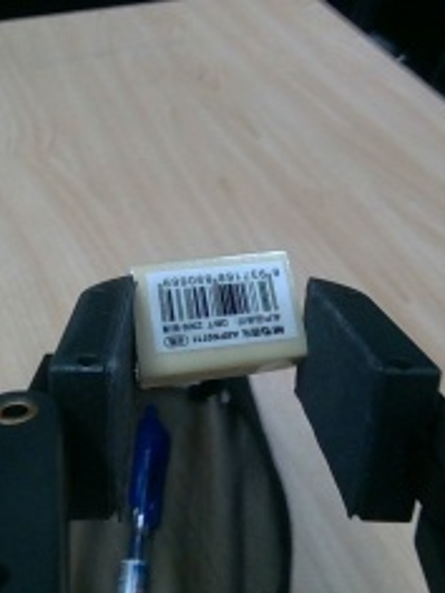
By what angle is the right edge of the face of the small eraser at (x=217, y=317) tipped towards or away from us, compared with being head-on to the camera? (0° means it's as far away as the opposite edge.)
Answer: 9 deg away from us
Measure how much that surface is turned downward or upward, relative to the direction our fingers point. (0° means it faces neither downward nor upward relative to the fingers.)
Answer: 32 deg upward
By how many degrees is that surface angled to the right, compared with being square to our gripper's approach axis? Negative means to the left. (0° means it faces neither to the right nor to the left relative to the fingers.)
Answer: 3
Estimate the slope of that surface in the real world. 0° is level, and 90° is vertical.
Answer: 23 deg
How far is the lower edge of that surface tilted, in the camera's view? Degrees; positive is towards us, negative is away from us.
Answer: 13
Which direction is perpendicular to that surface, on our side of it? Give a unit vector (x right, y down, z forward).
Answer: x=0.15, y=-0.25, z=-0.96
